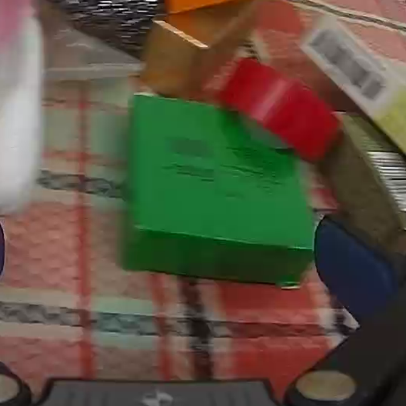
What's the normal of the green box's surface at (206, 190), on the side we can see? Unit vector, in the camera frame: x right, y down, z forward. [0.31, -0.62, -0.72]
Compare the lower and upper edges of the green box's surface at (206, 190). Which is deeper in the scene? Upper.
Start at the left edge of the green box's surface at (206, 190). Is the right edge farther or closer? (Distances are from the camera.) Farther.
